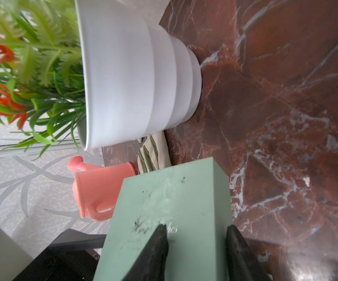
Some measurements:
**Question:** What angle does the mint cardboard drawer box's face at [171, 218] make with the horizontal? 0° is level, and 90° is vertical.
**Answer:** 41°.

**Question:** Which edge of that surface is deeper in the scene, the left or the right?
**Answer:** Left.

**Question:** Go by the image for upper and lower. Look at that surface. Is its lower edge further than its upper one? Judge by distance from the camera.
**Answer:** No.

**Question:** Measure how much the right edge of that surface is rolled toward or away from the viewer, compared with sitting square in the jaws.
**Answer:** Toward by 29°.

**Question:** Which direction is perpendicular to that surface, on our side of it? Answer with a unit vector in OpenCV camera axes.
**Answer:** [-0.59, -0.54, -0.60]

